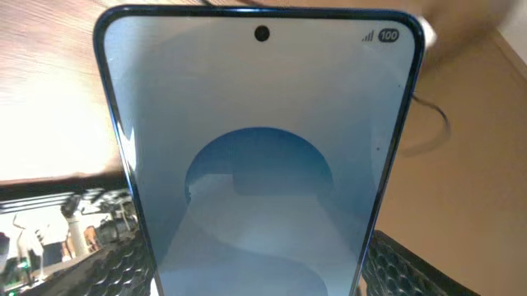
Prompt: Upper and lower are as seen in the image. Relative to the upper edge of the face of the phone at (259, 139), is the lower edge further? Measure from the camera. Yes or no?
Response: yes

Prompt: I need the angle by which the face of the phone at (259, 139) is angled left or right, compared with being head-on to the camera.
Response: right by 1 degree

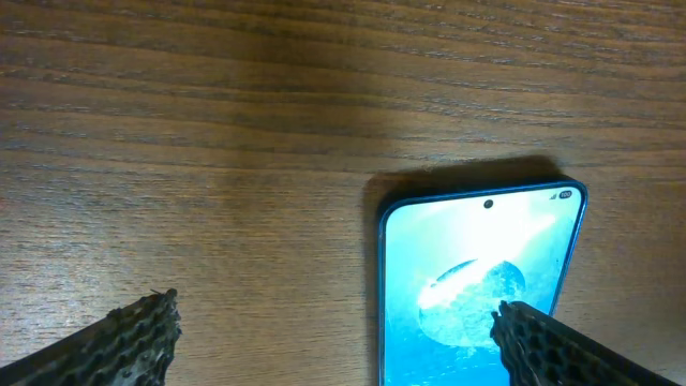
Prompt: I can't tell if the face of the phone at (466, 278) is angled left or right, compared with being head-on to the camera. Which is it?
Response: right

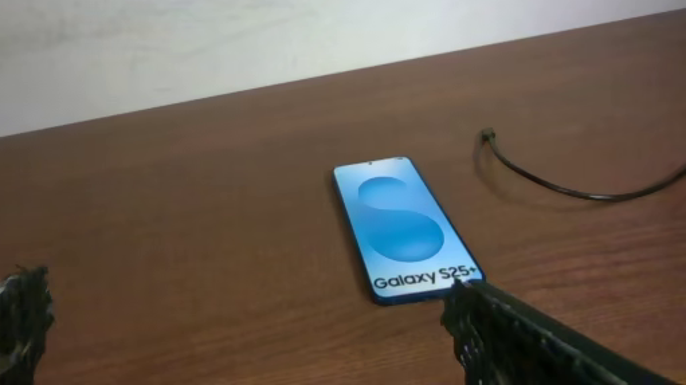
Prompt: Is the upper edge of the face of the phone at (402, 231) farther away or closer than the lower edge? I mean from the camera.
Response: farther away

